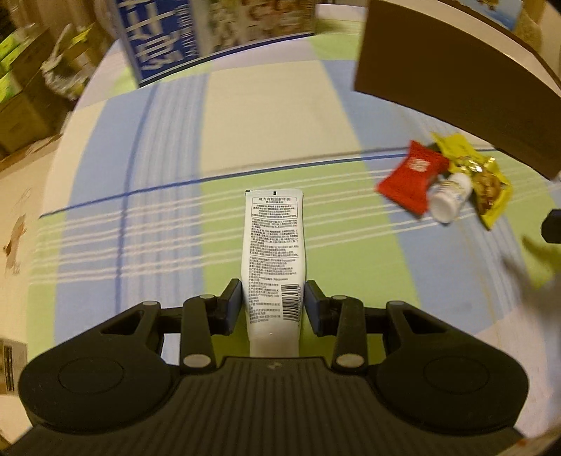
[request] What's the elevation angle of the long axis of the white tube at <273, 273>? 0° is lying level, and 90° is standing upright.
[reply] 3 deg.
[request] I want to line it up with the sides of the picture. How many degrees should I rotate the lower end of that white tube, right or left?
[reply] 0 deg.
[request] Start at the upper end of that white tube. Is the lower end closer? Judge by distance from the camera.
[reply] Yes.
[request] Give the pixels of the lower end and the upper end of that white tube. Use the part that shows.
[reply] <273, 357> and <273, 189>
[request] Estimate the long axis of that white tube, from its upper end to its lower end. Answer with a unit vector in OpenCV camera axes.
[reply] (0.01, 0.89, -0.46)
